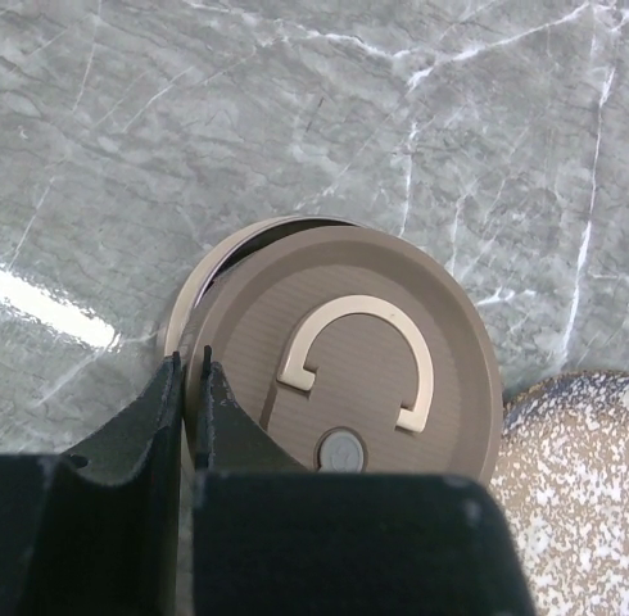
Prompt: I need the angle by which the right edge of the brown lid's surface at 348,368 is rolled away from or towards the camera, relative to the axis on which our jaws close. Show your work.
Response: Normal (right, down, forward): x=0.46, y=-0.16, z=-0.88
Line between the fingertips: x=0.98, y=0.01, z=0.18
Result: away by 17°

